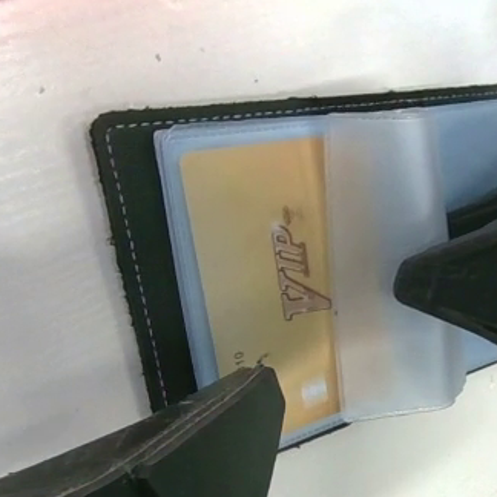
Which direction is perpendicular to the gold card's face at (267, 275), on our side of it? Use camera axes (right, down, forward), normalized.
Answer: [0.40, 0.13, -0.91]
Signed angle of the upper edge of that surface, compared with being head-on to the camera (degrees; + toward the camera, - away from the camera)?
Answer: 10
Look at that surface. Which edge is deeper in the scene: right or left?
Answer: Right
